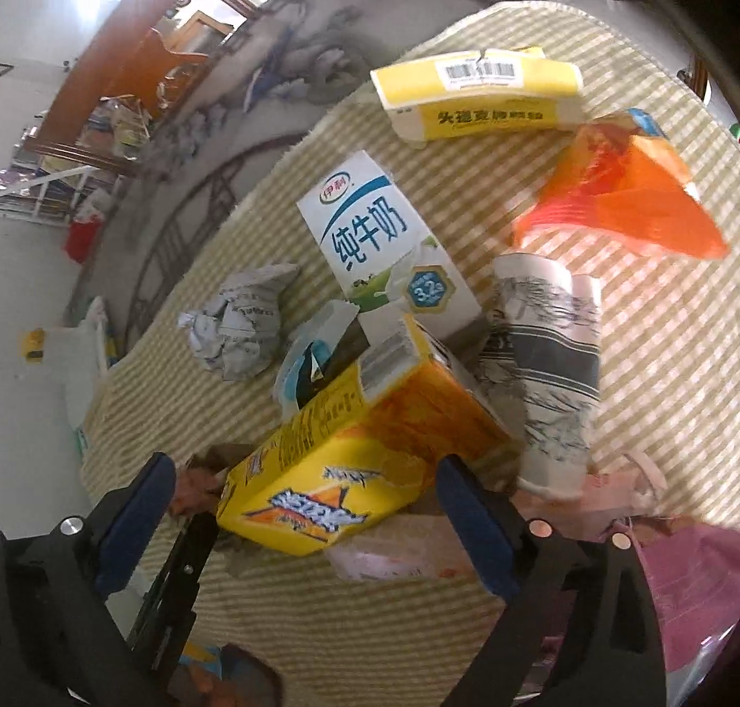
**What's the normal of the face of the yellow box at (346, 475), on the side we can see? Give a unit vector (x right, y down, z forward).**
[0.10, 0.49, -0.87]

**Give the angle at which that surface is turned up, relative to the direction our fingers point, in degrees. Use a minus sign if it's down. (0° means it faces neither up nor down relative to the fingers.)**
-17

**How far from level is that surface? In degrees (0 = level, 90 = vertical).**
44 deg

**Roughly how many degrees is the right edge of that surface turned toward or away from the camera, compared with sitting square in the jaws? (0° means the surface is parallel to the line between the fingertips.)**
4 deg toward

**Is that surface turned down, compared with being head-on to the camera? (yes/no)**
yes

